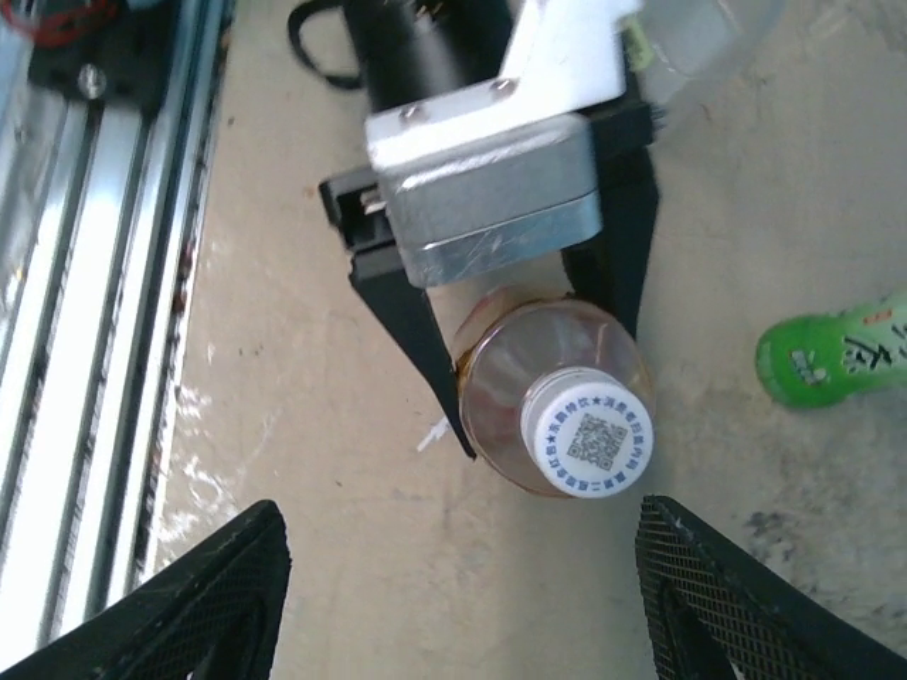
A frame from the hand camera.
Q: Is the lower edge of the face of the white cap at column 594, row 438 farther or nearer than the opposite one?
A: farther
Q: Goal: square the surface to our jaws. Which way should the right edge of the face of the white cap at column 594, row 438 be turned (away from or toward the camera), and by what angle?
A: turn it 1° toward the camera
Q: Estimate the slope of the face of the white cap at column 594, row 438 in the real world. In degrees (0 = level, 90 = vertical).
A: 24°
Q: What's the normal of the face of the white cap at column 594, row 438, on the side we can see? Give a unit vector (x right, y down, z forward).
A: [0.01, 0.12, -0.99]
